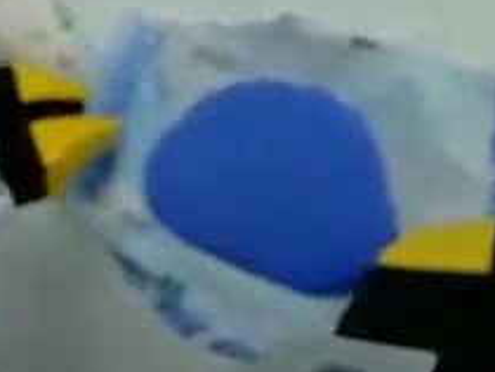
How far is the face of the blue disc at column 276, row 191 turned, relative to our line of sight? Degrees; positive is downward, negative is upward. -17
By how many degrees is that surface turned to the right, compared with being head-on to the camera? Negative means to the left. -32
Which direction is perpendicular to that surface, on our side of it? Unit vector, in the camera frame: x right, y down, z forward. (-0.55, -0.27, -0.79)
